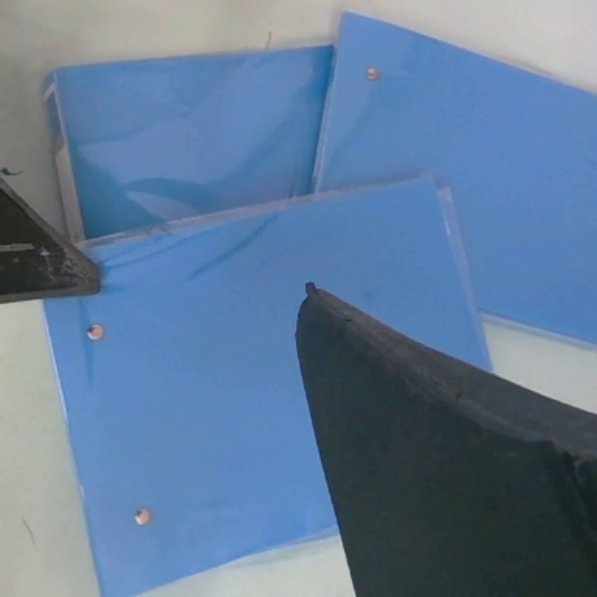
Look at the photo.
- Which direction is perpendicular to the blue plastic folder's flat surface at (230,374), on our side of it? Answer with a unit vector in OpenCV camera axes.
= (0.42, -0.07, -0.91)
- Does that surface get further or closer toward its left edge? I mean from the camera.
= Closer.
